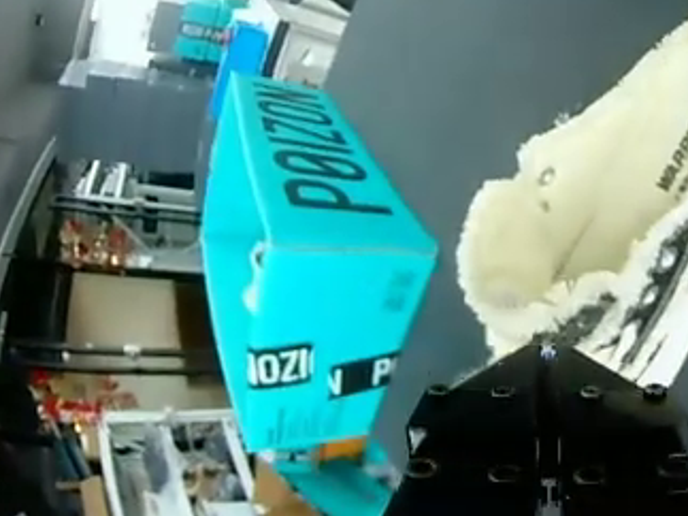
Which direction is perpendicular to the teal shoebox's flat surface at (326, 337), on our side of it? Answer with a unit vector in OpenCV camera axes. x=0.33, y=0.59, z=-0.73
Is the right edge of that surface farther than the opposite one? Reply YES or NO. YES
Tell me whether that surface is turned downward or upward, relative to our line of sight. Down.
